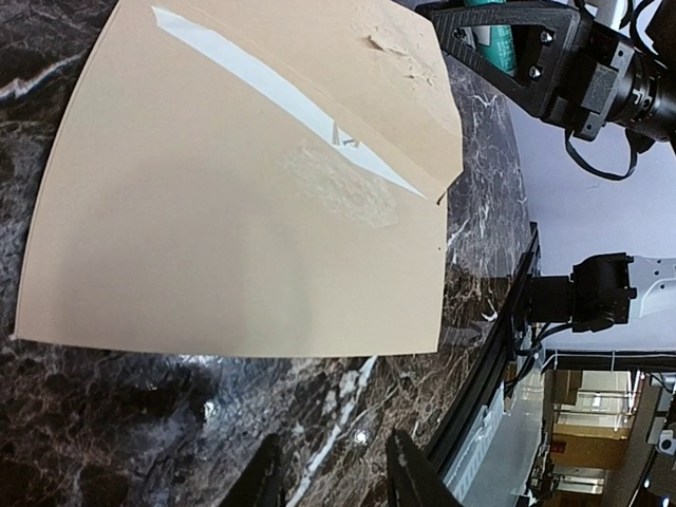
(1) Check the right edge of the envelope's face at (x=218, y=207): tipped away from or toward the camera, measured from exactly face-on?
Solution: Away from the camera
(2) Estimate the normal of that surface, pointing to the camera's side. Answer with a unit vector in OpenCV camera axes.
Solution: x=0.76, y=-0.03, z=-0.65
